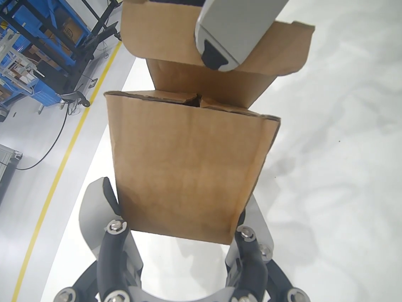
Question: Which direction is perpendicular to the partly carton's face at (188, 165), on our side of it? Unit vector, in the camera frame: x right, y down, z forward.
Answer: x=0.00, y=0.30, z=-0.95

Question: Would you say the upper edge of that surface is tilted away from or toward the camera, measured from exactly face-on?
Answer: toward the camera

